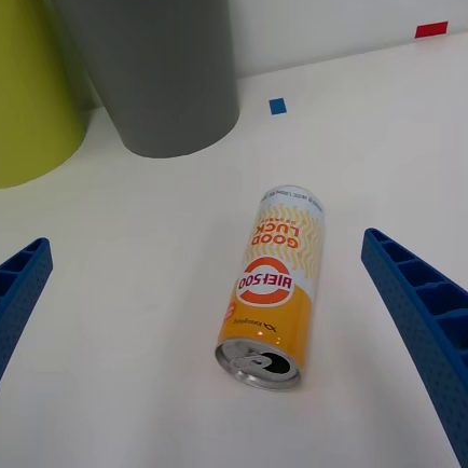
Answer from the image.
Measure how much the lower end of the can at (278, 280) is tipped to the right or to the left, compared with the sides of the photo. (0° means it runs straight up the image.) Left by 11 degrees
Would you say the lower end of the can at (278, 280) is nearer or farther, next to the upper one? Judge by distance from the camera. Nearer
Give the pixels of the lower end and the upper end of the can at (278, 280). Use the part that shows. (257, 387) and (295, 186)
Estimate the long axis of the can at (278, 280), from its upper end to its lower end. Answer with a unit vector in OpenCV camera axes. (-0.24, 0.76, -0.60)
